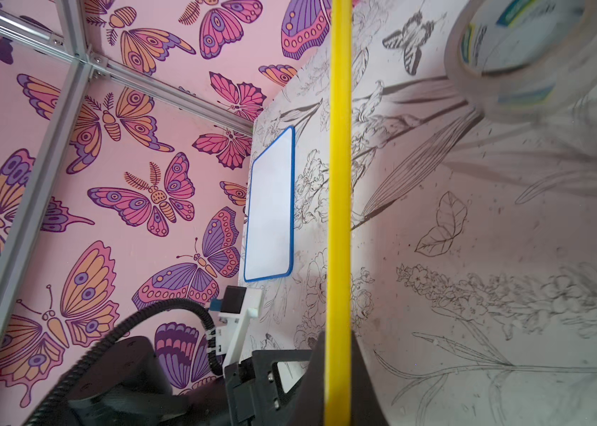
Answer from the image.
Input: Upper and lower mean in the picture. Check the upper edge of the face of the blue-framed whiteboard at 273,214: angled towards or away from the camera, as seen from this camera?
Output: away
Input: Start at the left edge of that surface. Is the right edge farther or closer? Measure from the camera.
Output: closer
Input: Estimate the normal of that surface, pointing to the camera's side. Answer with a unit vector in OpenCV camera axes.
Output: x=-0.83, y=-0.17, z=-0.53
